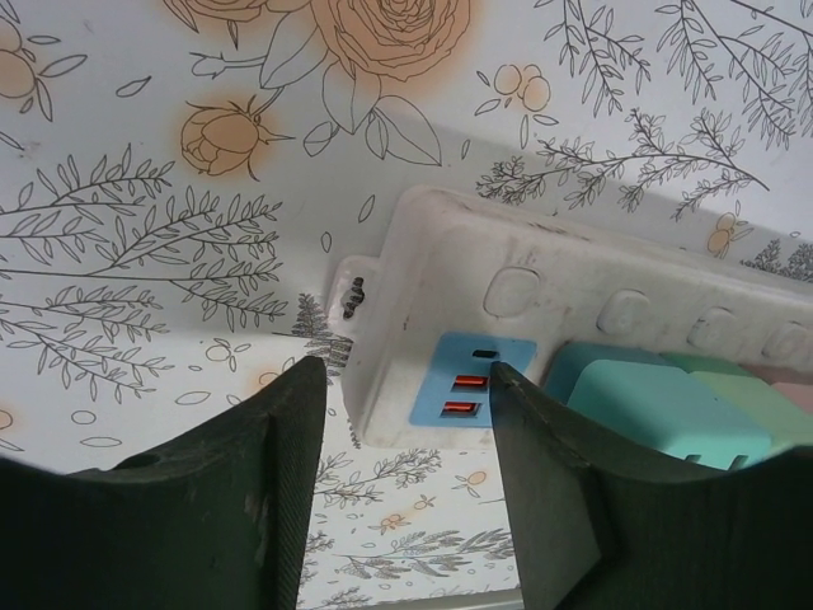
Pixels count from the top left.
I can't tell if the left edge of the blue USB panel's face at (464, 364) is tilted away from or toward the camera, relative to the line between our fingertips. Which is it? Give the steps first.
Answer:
Normal (right, down, forward): x=0.26, y=0.49, z=-0.83
Line between the fingertips: x=1.00, y=0.00, z=-0.01
Result: Toward the camera
